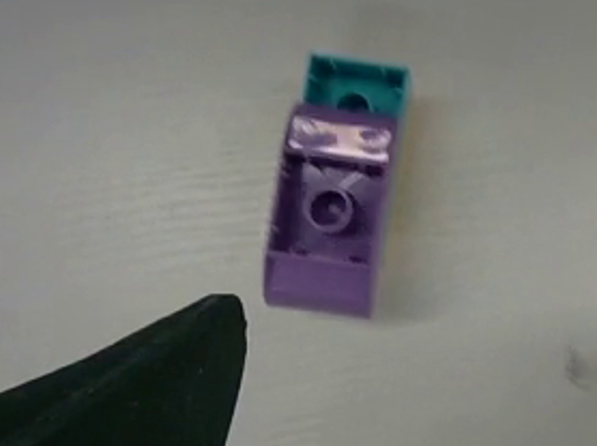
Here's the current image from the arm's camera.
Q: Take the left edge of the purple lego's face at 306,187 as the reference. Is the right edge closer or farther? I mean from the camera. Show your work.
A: Normal (right, down, forward): x=-0.25, y=0.02, z=-0.97
Result: closer
